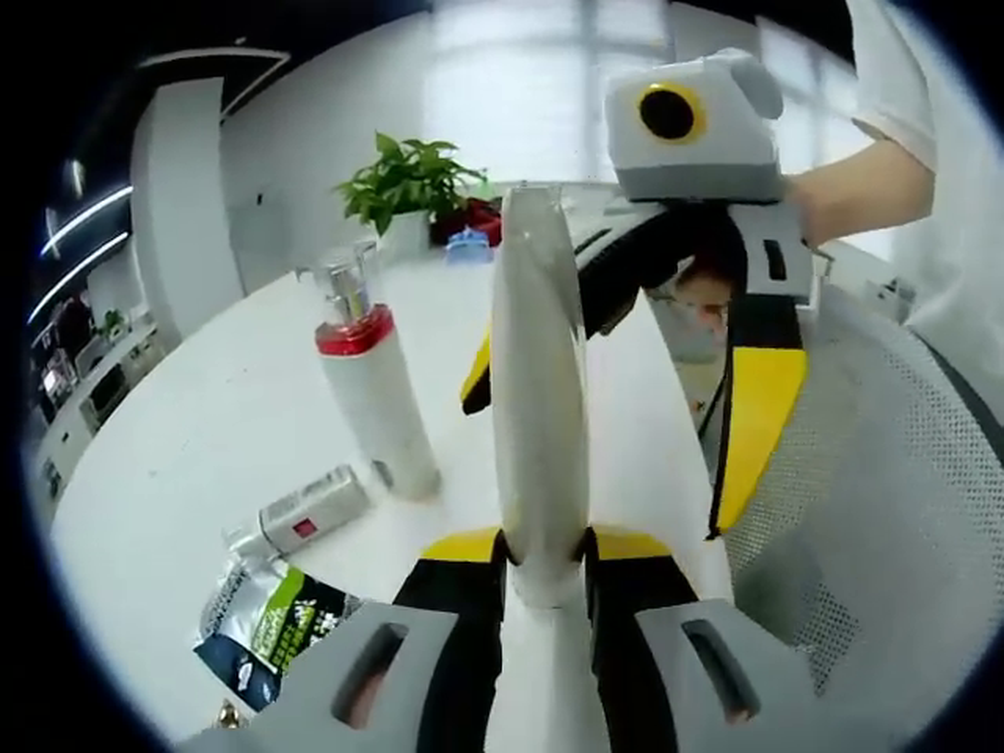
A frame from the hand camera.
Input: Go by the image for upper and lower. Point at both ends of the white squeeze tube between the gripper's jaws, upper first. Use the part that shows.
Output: 527,186 and 551,606
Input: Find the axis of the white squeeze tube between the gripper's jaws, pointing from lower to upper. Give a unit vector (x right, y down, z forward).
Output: [-0.09, -0.95, -0.30]
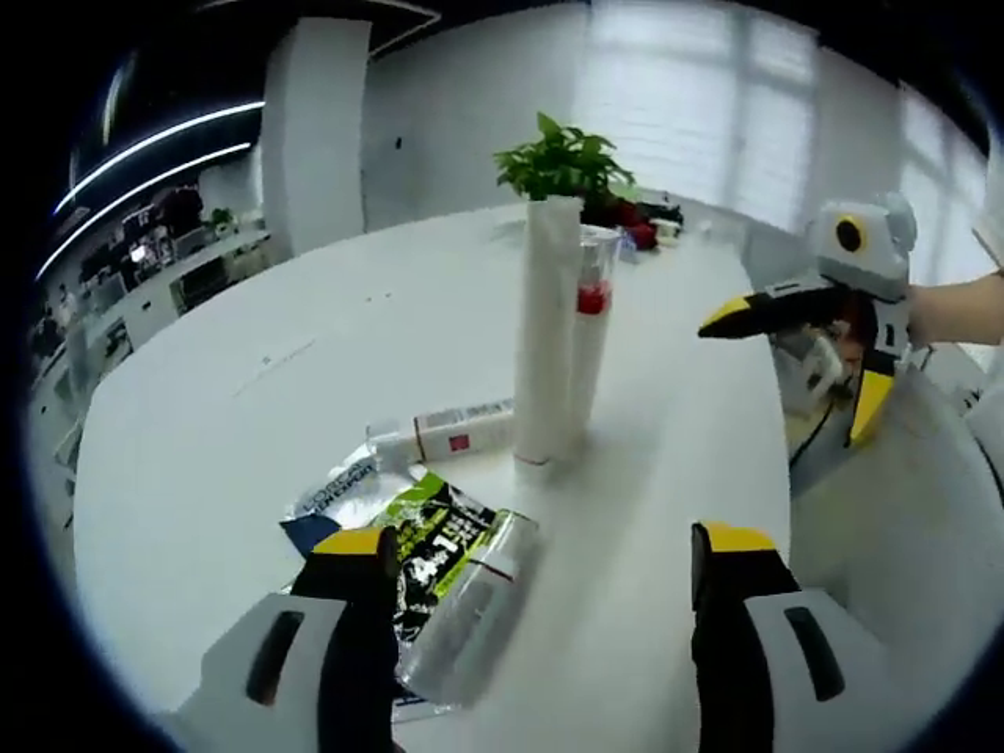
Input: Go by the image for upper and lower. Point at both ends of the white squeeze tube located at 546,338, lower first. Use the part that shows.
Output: 536,481 and 554,196
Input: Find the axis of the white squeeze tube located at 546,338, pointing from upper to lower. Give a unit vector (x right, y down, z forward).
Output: [0.02, 0.81, 0.59]
